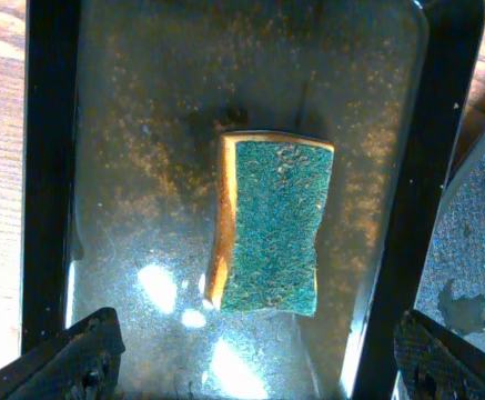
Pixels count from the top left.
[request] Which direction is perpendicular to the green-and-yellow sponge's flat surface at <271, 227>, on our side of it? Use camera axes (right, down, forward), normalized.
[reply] (0.11, 0.21, -0.97)
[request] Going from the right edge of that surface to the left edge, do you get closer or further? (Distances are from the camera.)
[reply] Closer.
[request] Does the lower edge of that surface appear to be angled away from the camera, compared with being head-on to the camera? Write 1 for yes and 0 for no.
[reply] 1
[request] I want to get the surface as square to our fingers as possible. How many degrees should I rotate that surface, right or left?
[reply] Turn it 9° left.
